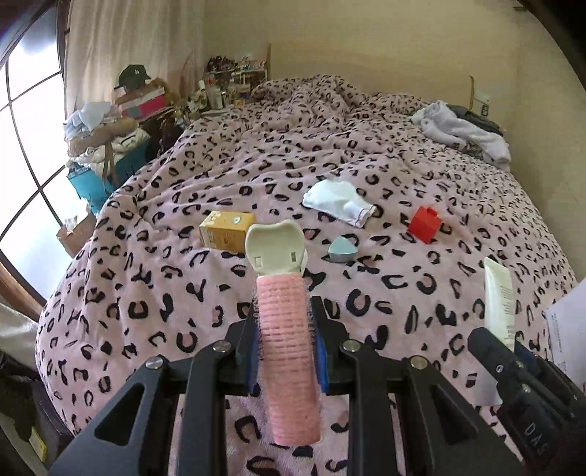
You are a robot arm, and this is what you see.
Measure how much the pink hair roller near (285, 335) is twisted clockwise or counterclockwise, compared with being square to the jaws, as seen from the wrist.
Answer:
CCW by 7°
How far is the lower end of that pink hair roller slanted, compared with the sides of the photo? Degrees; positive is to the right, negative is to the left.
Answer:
6
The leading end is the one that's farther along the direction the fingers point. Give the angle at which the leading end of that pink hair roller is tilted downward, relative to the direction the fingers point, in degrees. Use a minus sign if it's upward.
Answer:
-55
